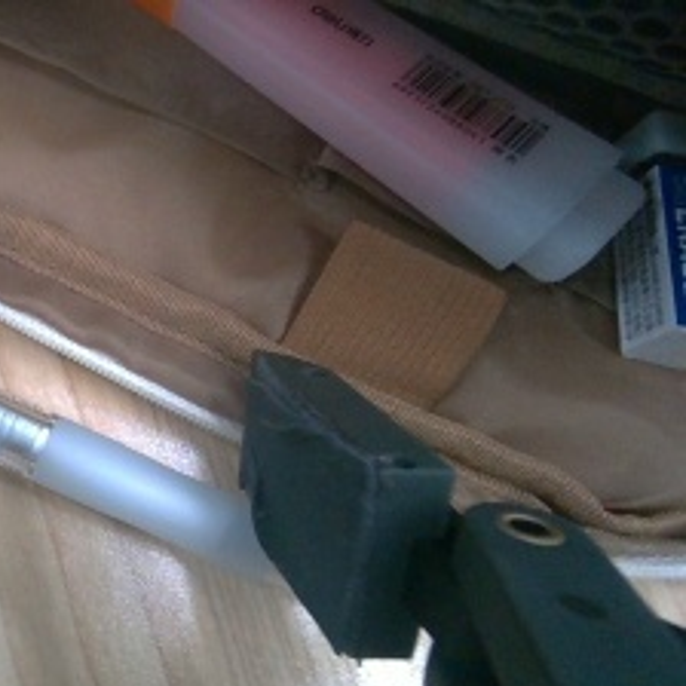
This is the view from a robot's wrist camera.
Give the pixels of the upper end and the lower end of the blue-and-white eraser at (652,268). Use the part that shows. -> (658,163) and (648,369)
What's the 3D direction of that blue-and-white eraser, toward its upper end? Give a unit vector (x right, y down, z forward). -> x=0.10, y=-0.96, z=0.26
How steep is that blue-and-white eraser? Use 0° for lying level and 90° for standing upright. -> 10°
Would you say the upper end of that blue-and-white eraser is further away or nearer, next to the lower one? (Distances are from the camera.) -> Further away
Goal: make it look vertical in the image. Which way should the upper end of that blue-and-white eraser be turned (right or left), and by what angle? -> Turn it 3° left
